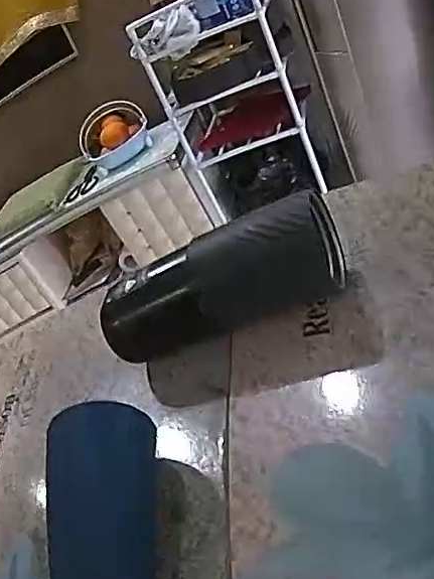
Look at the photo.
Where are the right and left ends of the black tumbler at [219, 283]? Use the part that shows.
[336, 235] and [106, 339]
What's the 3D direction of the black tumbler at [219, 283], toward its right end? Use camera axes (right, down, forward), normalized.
(0.85, -0.36, -0.39)
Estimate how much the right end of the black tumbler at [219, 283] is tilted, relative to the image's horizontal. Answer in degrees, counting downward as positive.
-24
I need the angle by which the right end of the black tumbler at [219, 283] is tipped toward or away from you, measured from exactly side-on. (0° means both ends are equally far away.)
24° toward.
